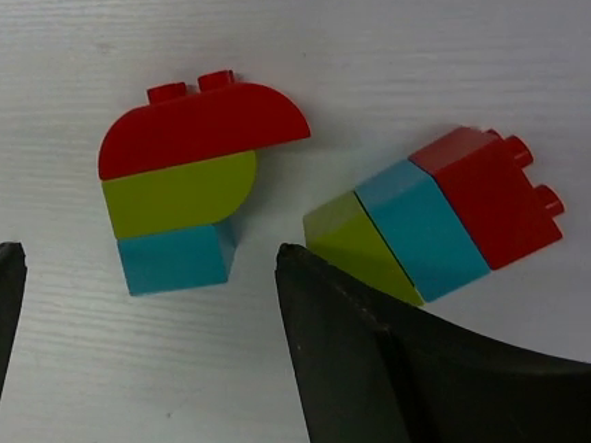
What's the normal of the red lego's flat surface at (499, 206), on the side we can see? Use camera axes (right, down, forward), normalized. x=0.04, y=0.19, z=-0.98
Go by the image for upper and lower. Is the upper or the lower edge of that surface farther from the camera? the lower edge
